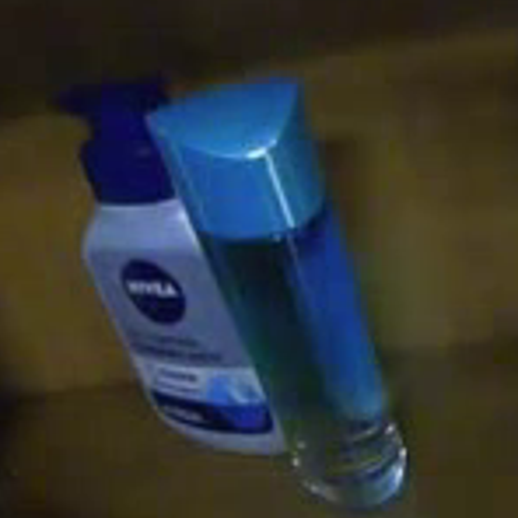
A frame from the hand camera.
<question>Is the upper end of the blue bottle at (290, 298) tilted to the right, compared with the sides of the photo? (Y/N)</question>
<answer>N</answer>
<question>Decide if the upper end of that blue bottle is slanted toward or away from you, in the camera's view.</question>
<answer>Toward.</answer>
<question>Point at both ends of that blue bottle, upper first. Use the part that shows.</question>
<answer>(219, 87) and (368, 509)</answer>
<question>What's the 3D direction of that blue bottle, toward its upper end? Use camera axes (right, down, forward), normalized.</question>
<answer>x=-0.27, y=-0.83, z=-0.48</answer>
